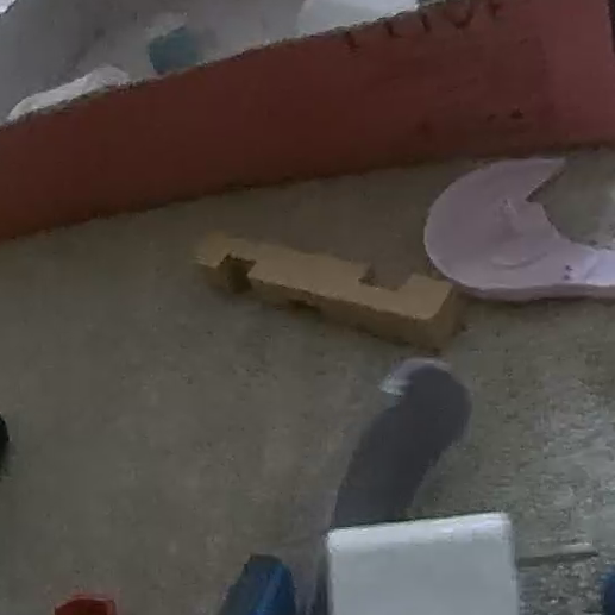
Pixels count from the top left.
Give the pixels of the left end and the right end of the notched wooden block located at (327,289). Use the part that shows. (196,251) and (457,328)
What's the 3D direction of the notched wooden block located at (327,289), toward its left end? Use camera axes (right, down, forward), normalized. [-0.74, -0.24, 0.63]
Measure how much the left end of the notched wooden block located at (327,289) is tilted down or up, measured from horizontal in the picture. 16° up.
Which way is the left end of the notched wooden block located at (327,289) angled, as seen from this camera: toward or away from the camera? Away.
